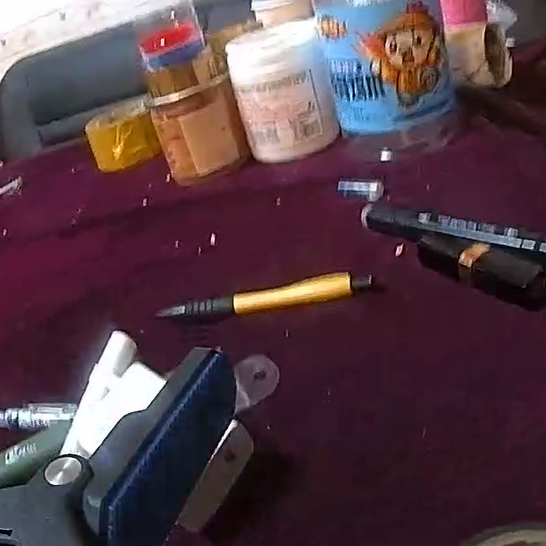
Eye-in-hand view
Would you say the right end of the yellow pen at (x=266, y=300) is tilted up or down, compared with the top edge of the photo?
up
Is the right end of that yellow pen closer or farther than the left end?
closer
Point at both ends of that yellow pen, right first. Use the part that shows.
(x=374, y=280) and (x=158, y=317)
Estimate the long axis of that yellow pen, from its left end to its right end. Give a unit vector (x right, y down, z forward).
x=0.94, y=-0.18, z=-0.28
